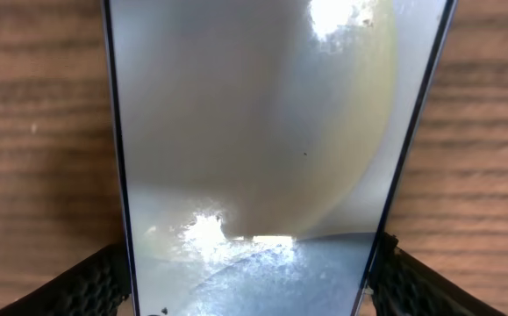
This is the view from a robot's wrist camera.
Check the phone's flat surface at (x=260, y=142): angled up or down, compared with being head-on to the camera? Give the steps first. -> Normal (right, down, forward): x=0.05, y=0.37, z=-0.93
Result: Down
